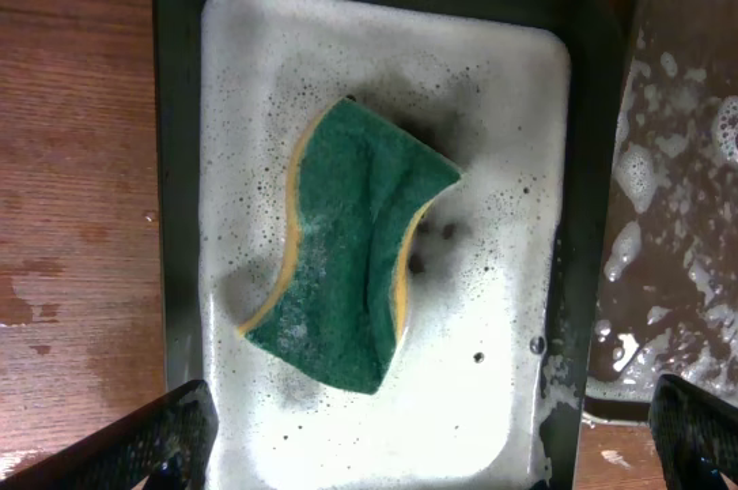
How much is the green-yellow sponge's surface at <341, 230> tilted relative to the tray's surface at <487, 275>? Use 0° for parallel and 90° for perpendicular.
3 degrees.

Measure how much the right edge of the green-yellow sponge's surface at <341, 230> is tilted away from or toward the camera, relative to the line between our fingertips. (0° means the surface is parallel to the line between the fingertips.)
Away by 11 degrees.

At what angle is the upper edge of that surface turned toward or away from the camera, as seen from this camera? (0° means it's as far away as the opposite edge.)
Toward by 5 degrees.

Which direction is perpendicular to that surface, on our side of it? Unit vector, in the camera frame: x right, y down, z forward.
x=0.04, y=0.12, z=-0.99

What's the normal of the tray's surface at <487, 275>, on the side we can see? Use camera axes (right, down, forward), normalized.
x=0.09, y=0.14, z=-0.99

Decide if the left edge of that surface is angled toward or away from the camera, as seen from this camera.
Toward.

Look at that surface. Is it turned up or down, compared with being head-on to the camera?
Down.

